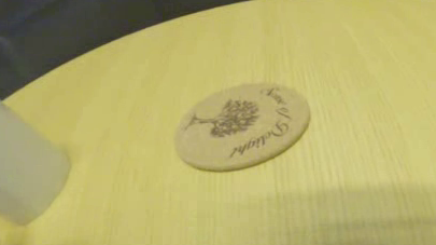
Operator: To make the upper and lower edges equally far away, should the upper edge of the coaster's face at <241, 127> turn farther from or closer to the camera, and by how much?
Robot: Turn it closer to the camera by 46°
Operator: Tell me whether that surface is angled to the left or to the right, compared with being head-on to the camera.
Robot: Left
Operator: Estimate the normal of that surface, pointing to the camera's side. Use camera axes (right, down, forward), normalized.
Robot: (-0.29, -0.71, -0.64)
